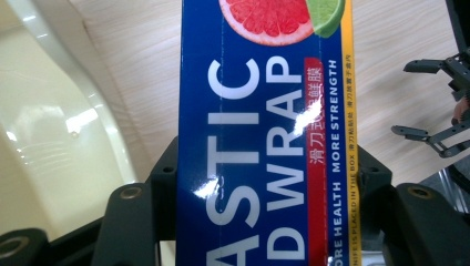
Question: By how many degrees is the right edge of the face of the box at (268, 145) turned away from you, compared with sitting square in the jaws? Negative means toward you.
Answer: 2

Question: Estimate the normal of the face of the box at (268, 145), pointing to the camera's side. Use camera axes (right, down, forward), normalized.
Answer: [0.03, -0.06, -1.00]

